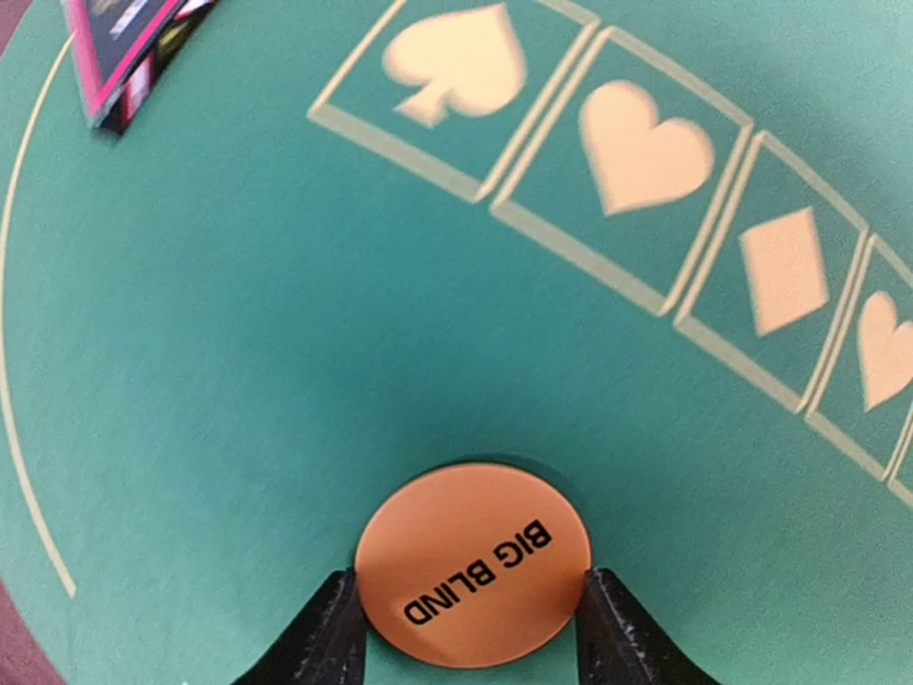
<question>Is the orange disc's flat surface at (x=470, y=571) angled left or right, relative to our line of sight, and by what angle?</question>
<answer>1 deg right</answer>
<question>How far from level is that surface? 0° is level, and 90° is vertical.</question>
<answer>3 deg</answer>
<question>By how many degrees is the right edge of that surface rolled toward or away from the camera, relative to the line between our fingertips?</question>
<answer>1 deg away from the camera</answer>
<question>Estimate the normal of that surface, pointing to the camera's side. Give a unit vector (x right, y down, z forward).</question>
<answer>[-0.01, -0.04, -1.00]</answer>
